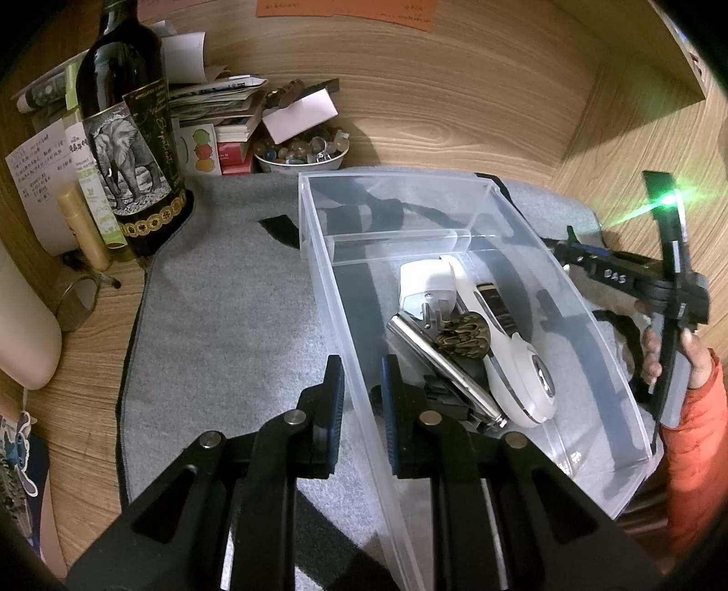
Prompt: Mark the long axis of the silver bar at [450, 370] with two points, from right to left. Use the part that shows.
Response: [506, 424] and [393, 316]

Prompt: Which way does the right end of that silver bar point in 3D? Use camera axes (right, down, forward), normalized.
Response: (0.67, 0.64, -0.38)

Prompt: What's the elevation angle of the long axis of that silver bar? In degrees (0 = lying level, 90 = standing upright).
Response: 1 degree

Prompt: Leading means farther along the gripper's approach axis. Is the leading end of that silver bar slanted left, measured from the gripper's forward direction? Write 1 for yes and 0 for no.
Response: 1

